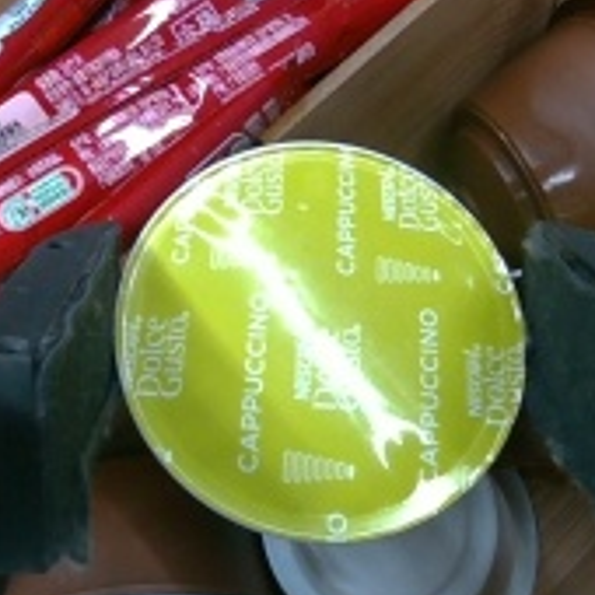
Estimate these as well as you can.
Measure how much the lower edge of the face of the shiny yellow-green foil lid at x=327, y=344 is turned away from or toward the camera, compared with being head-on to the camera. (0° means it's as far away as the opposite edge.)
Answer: toward the camera by 8 degrees
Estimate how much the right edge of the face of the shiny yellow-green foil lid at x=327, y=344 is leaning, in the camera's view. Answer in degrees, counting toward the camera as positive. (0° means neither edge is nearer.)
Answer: -6
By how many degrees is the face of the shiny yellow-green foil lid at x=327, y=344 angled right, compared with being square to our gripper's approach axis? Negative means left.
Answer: 0
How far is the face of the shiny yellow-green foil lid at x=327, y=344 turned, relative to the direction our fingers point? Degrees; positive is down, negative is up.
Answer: -35
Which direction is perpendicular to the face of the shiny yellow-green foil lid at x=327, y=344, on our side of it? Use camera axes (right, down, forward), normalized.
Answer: [0.07, -0.19, -0.98]
